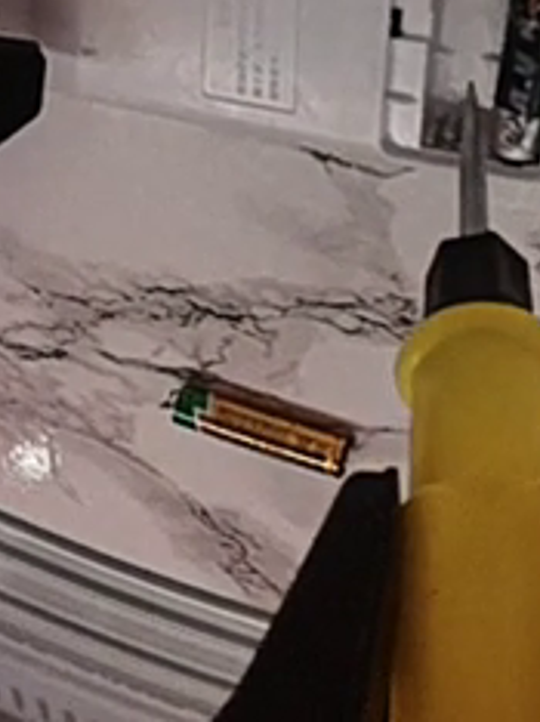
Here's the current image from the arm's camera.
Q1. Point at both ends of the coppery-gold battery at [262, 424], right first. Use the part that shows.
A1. [351, 452] and [174, 393]

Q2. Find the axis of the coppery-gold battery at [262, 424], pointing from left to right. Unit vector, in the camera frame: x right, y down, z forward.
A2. (0.93, 0.30, -0.19)

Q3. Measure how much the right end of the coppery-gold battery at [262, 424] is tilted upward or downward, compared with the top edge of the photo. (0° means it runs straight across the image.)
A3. Down by 18°.

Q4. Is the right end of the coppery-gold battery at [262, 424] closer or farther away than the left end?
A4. Closer.

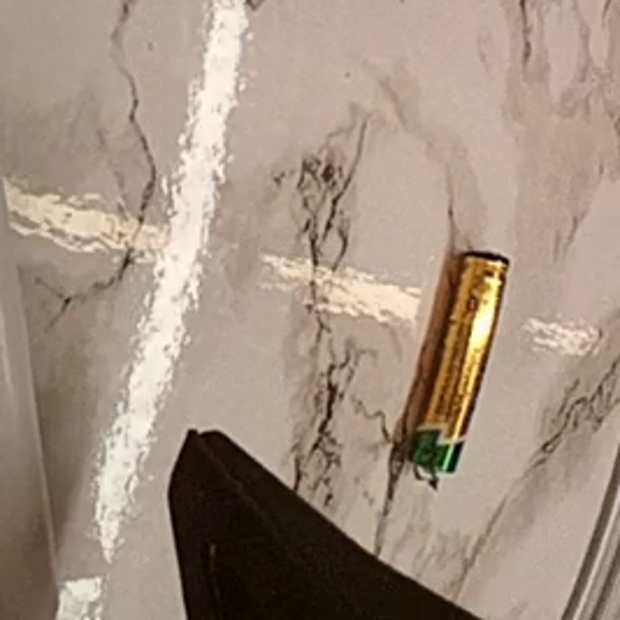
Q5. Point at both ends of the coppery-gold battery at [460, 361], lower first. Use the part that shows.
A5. [428, 469] and [484, 252]

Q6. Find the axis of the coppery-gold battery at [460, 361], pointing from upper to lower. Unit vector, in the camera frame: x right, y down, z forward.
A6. (-0.24, 0.97, -0.04)

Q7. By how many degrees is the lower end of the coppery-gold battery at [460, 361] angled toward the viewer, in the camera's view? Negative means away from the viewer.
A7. 1

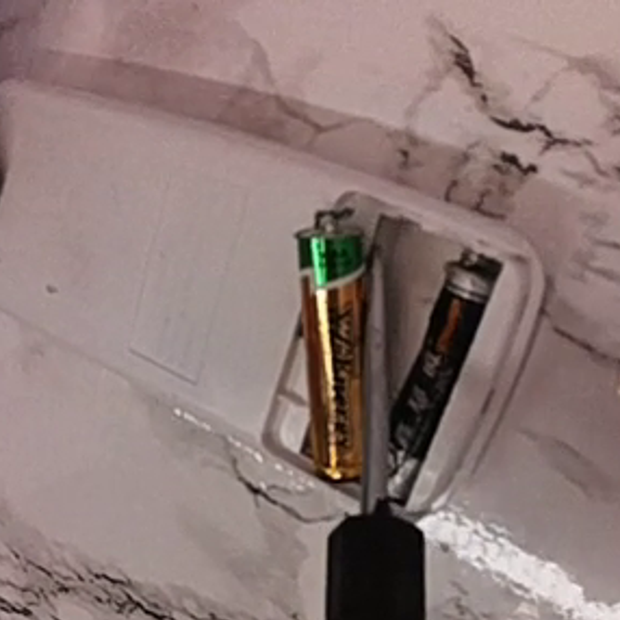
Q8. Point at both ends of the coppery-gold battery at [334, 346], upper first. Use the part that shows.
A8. [334, 211] and [335, 482]

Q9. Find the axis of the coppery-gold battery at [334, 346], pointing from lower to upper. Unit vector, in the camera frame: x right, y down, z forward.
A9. (-0.01, -1.00, -0.07)

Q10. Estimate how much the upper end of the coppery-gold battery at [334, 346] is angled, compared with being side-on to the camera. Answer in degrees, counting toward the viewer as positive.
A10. 7

